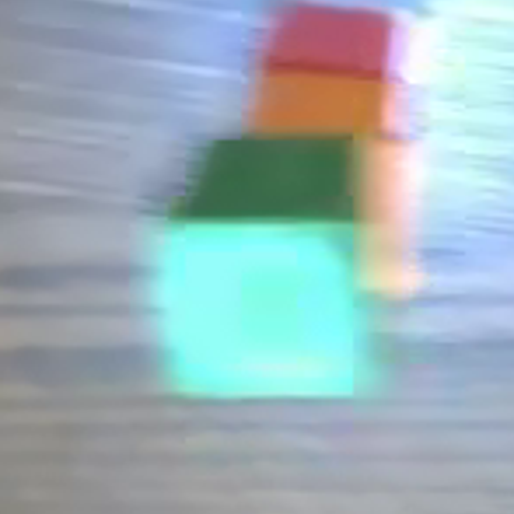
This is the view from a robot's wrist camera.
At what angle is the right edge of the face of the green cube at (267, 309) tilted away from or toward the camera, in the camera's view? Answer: 14 degrees toward
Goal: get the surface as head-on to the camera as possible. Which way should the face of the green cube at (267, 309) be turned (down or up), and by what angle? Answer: turn it 28 degrees up
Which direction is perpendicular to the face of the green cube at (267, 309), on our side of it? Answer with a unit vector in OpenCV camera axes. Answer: x=-0.23, y=0.42, z=-0.88
